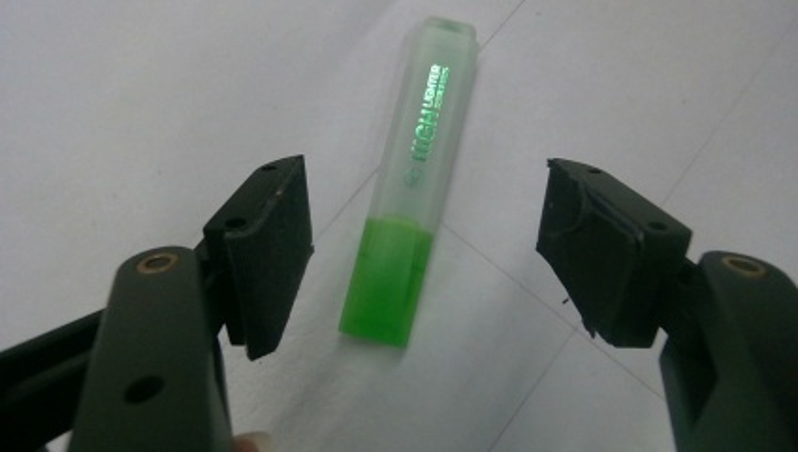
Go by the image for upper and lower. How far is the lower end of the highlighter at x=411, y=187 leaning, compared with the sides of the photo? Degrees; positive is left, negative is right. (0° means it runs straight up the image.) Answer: 14
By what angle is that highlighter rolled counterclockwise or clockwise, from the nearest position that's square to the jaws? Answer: Clockwise by 16°
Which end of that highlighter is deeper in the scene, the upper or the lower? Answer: Upper
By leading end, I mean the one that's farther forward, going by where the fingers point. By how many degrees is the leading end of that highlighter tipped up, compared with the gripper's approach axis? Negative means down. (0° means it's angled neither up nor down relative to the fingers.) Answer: 63
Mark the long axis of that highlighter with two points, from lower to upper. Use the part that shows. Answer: x=372, y=342 and x=454, y=20
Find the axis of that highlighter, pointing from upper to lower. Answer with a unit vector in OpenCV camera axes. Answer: (-0.25, 0.96, -0.16)
